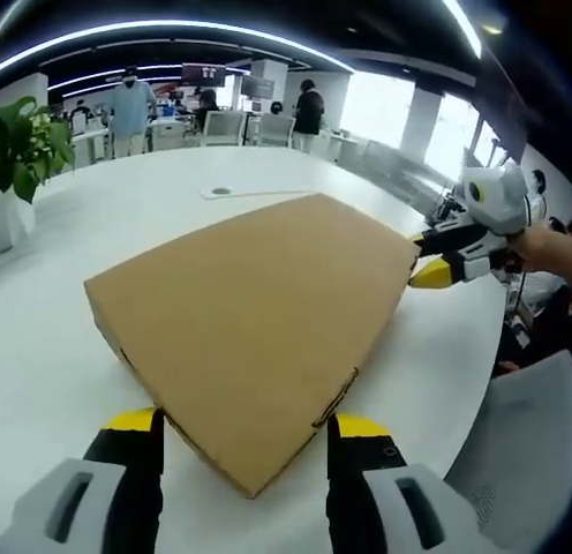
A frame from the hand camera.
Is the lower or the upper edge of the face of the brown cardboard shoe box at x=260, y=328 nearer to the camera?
The lower edge

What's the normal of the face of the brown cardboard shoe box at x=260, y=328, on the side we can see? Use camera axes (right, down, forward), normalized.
(0.21, -0.77, -0.61)

